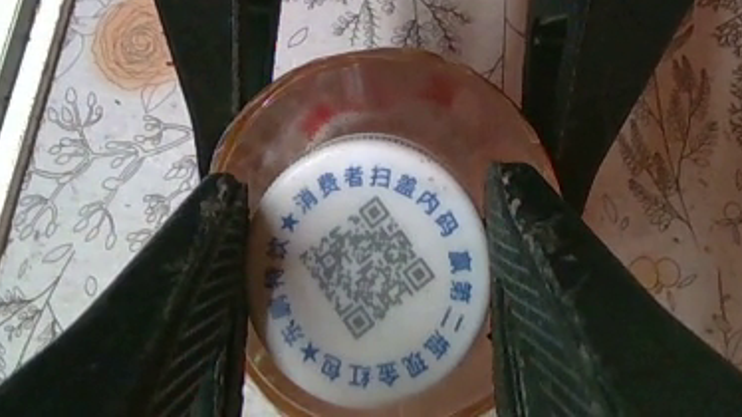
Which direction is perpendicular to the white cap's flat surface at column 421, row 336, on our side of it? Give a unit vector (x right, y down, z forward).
(-0.08, 0.23, -0.97)
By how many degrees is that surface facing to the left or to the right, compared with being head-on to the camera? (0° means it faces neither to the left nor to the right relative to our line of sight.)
To the left by 2°
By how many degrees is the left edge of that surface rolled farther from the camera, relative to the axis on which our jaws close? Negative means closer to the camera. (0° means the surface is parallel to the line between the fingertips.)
6
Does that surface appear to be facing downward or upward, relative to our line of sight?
Downward
